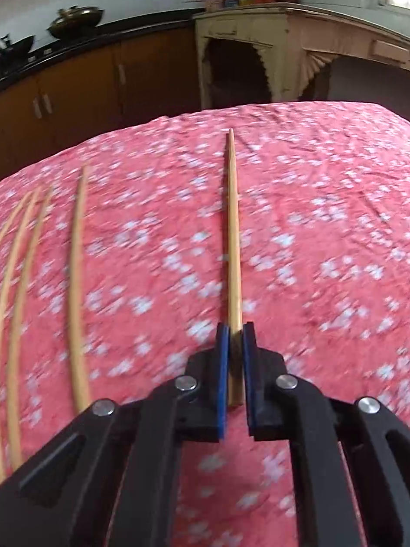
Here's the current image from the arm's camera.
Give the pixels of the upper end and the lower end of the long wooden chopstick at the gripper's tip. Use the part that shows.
(231, 129) and (237, 405)
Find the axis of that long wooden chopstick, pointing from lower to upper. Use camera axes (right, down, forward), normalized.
[0.05, -0.81, 0.59]
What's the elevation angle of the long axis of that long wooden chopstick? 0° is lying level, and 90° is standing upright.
0°
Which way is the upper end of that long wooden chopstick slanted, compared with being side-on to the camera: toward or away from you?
away
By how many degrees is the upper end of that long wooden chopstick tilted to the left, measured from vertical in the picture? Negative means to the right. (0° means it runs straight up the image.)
1
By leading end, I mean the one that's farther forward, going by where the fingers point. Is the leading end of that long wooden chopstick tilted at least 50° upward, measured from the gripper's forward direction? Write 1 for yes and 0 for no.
0
